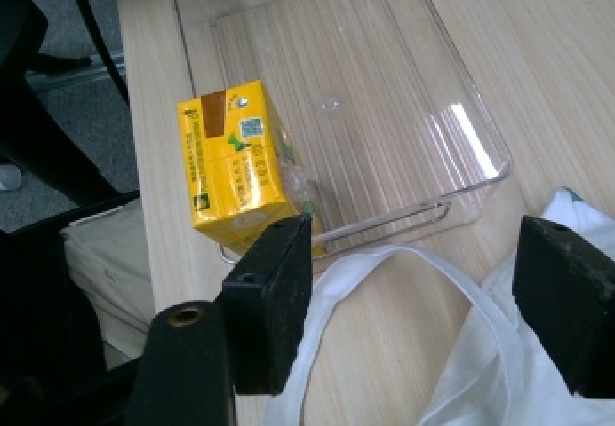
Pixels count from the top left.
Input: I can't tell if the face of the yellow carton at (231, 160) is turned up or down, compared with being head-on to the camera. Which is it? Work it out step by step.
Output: Normal (right, down, forward): [-0.23, -0.32, -0.92]
Result: Up
